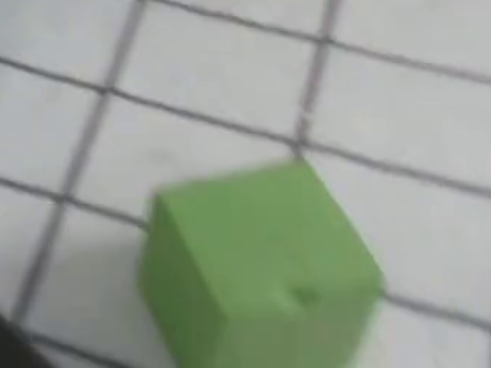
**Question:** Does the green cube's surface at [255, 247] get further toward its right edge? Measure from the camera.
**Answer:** yes

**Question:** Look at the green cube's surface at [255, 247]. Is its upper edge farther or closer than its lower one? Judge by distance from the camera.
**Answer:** farther

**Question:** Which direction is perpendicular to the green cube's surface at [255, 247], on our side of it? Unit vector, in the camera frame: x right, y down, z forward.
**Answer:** x=0.15, y=-0.65, z=-0.75

